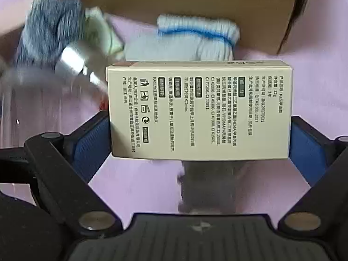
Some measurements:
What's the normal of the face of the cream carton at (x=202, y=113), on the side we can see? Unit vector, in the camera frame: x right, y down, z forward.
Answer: (-0.09, 0.27, -0.96)
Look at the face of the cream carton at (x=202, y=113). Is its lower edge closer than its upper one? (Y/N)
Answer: N
